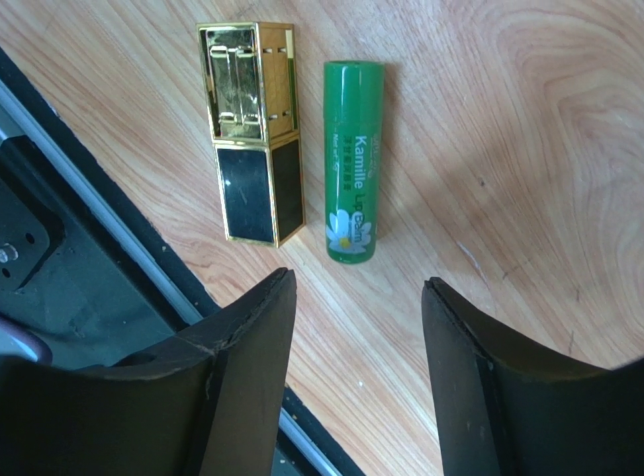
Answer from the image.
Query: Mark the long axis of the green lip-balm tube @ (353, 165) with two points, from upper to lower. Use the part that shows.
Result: (353, 61) and (352, 263)
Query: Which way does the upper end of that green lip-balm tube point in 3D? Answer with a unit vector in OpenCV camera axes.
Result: x=-0.02, y=-0.91, z=-0.41
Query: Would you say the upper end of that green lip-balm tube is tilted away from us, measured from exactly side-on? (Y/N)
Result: N
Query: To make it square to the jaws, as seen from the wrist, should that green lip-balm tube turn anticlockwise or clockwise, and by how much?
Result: turn it 2 deg anticlockwise
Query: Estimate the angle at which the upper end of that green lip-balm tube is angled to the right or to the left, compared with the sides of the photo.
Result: 0 deg
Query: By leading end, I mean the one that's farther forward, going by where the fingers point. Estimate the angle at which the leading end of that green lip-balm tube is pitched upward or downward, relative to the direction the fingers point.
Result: 63 deg upward
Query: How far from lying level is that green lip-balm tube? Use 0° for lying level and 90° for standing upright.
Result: 1 deg
